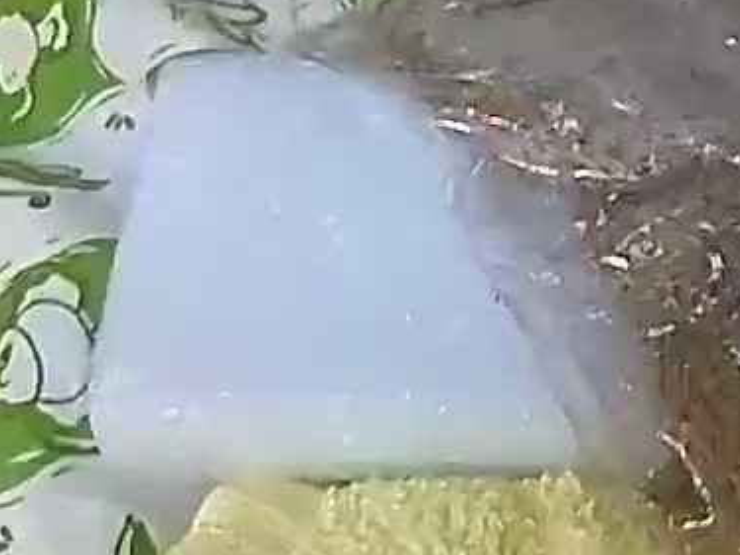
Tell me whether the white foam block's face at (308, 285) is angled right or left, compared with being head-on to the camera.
Left
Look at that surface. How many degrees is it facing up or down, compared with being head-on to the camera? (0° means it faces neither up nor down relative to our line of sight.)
Up by 35°
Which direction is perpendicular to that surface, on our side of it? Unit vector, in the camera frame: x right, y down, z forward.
x=-0.30, y=-0.54, z=-0.78
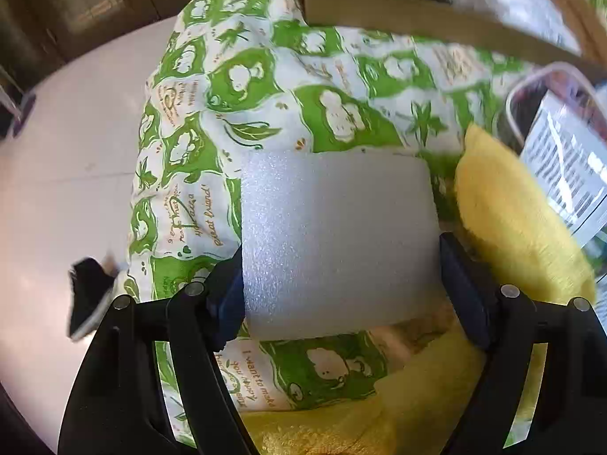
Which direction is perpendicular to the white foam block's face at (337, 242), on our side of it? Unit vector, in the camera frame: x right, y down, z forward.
x=0.09, y=-0.11, z=-0.99
